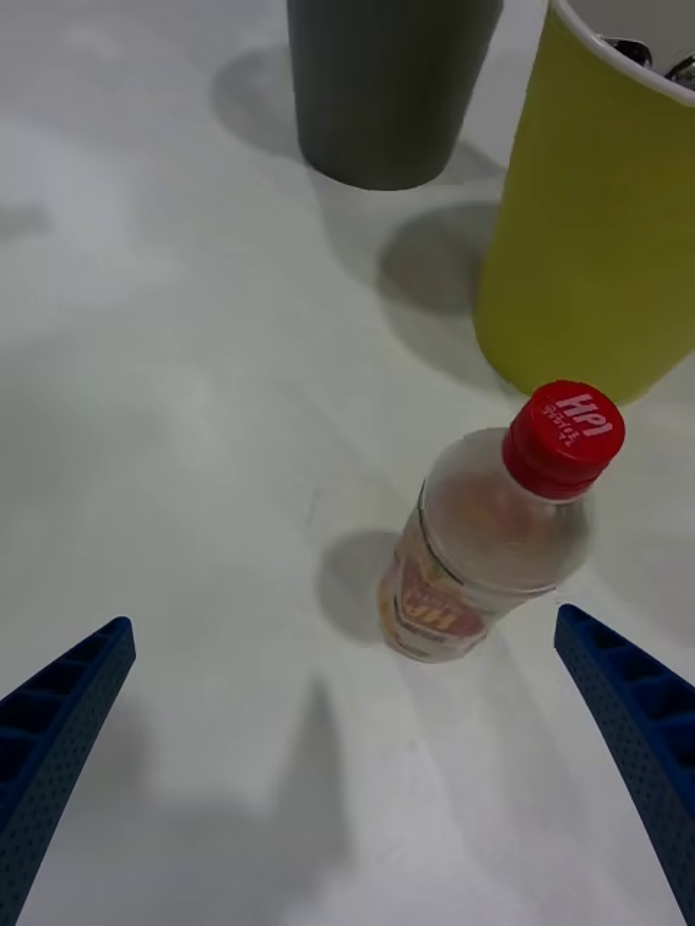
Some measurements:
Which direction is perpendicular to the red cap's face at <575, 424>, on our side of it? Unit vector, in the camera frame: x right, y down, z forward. x=0.06, y=-0.47, z=-0.88
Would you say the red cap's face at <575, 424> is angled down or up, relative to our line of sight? Up
